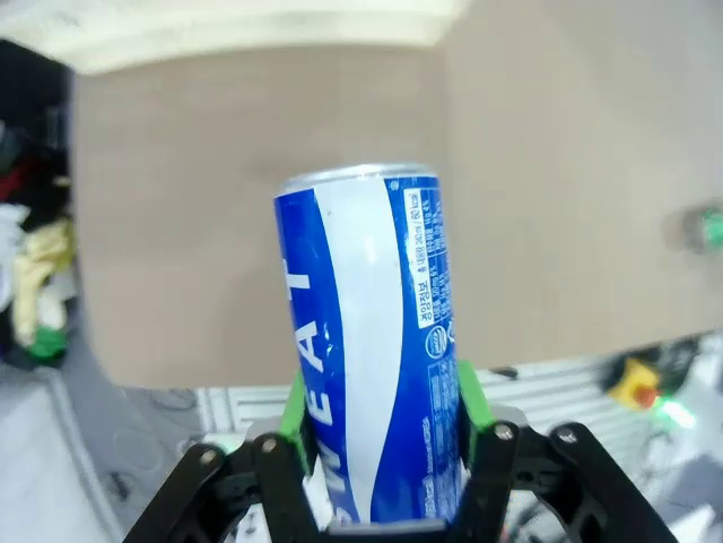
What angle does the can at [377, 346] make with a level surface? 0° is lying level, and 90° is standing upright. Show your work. Ends: lower [393, 526]; upper [360, 165]
Axis, upper to lower (right, down, forward): [0.10, 0.99, 0.12]
Up: [0.11, 0.19, -0.97]
Result: 5 degrees.
